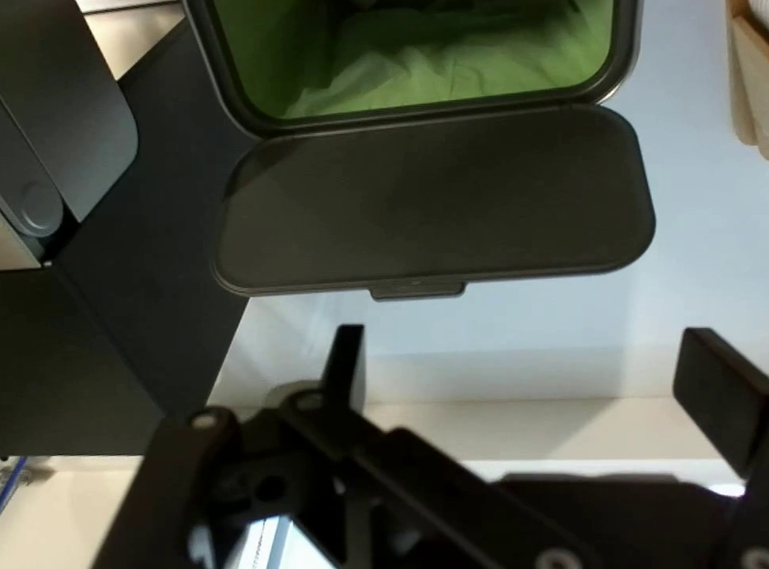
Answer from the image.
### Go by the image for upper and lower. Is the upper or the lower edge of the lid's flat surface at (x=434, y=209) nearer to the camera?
Lower.

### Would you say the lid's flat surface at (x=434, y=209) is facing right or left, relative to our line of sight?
Left.

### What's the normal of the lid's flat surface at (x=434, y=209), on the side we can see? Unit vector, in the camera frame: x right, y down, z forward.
[-0.21, -0.51, -0.84]

